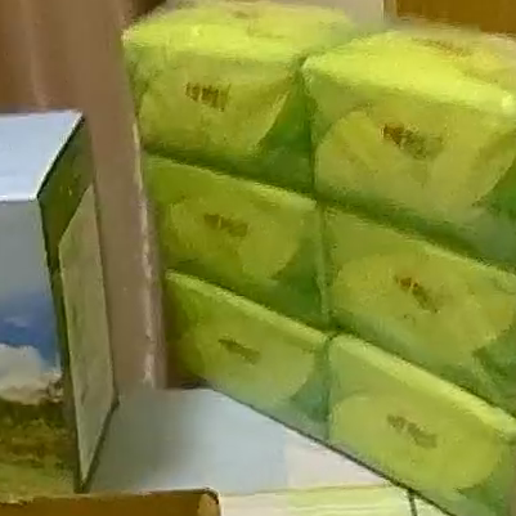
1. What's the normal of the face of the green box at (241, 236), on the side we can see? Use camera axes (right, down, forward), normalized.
(-0.62, 0.38, -0.68)
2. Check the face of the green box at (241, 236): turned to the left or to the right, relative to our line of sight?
left
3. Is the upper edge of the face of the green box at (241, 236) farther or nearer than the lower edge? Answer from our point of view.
nearer
